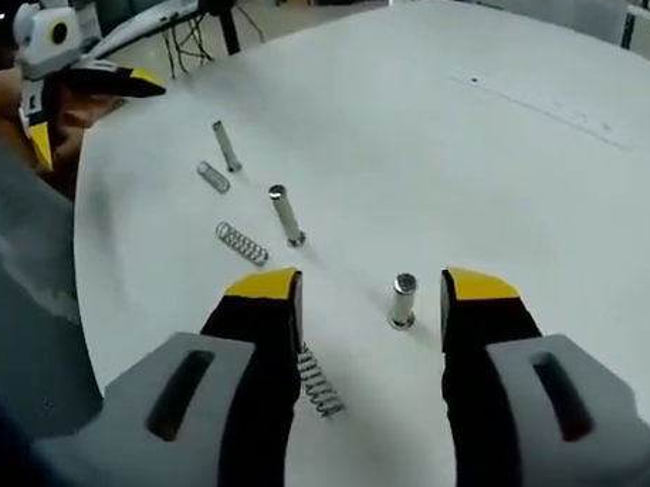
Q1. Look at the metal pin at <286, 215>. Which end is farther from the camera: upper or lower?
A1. The lower end

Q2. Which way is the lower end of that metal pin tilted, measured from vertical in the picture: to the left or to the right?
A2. To the right

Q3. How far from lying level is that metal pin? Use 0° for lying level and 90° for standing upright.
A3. 88 degrees

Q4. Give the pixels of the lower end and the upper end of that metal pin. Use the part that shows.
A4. <299, 245> and <274, 185>

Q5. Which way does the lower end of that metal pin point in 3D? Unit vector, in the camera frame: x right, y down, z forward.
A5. [0.18, 0.56, 0.81]

